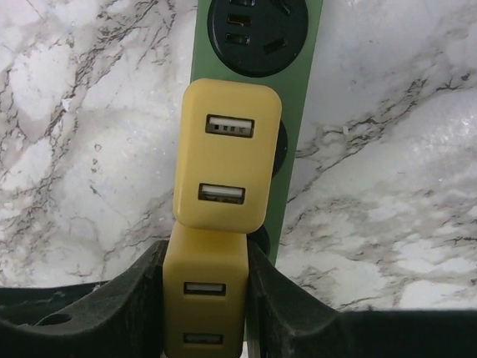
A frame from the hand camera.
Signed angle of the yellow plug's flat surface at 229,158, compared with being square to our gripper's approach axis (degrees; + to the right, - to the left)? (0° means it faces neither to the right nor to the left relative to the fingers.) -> -3
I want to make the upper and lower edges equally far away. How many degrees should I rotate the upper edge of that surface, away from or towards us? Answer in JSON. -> {"turn": "away", "degrees": 7}
